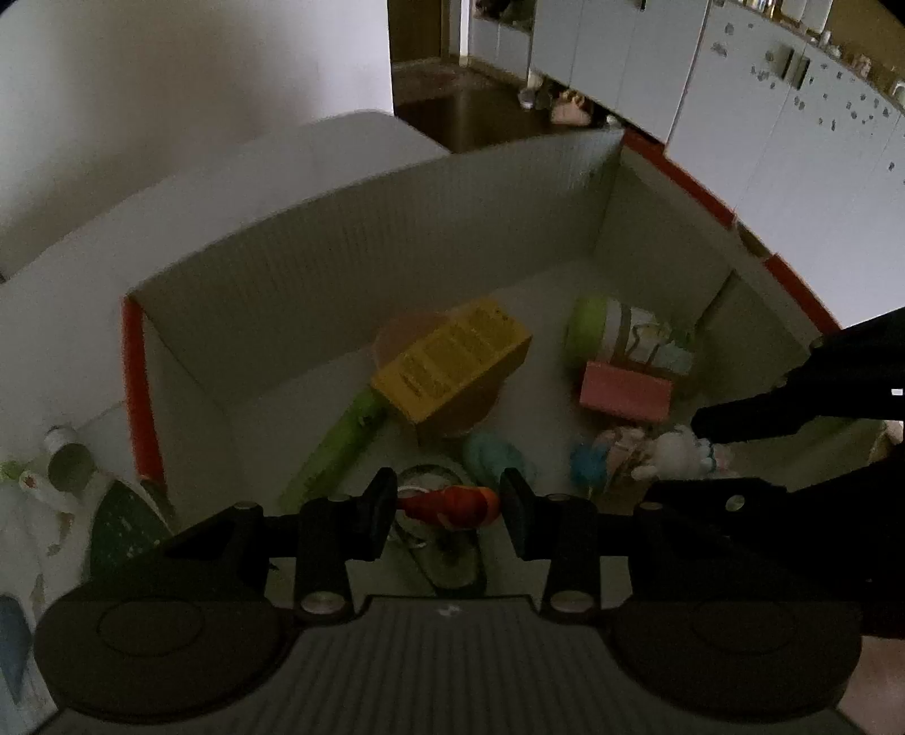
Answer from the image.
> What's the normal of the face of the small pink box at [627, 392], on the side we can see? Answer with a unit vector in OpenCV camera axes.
(-0.10, -0.19, -0.98)
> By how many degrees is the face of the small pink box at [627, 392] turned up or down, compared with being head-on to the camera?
8 degrees up.
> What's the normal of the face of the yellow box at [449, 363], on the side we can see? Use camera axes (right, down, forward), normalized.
(0.06, -0.45, -0.89)
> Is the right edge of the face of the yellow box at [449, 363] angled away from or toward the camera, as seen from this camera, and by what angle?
4 degrees away from the camera.
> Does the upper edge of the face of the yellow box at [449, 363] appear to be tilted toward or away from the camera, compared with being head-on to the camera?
Away from the camera.
